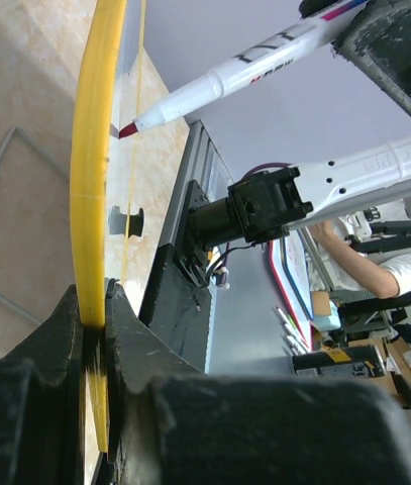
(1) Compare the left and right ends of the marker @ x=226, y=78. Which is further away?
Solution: the right end
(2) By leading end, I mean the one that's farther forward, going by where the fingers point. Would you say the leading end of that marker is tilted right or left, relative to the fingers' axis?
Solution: right
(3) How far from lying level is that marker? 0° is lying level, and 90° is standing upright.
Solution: 58 degrees
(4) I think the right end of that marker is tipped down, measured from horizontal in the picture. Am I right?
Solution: no
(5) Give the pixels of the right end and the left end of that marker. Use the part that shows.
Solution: x=368, y=3 and x=118, y=134
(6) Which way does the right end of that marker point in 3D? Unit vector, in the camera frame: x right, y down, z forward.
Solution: x=0.87, y=-0.45, z=0.18
